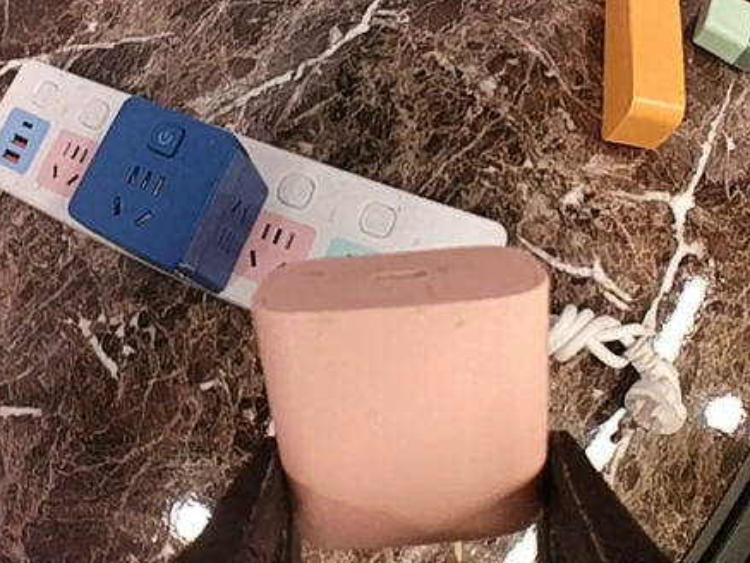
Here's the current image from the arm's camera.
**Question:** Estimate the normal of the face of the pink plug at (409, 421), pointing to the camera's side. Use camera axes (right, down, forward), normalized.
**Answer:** (-0.03, 0.30, -0.96)

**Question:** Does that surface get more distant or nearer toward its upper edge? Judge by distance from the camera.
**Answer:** Nearer

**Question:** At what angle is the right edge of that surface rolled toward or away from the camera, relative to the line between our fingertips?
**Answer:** 2 degrees away from the camera

